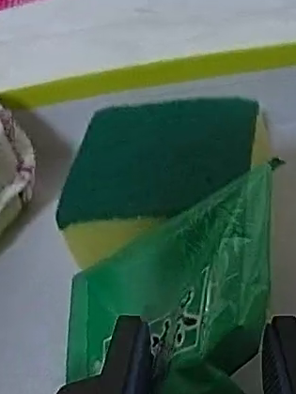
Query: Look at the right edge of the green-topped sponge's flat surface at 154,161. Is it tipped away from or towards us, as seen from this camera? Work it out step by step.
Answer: Normal (right, down, forward): (-0.28, -0.61, -0.74)
Result: Towards.
